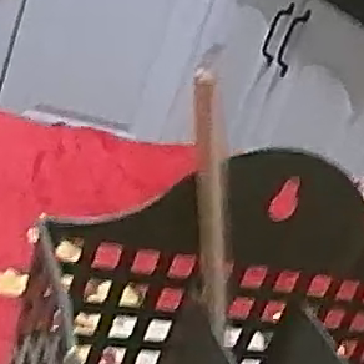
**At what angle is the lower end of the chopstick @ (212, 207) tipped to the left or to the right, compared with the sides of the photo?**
Right by 3 degrees.

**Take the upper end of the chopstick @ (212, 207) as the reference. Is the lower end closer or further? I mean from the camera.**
Further.

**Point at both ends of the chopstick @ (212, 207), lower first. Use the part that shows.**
(218, 347) and (206, 67)

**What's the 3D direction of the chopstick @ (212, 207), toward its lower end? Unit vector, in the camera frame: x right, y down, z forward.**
x=0.05, y=0.98, z=0.20

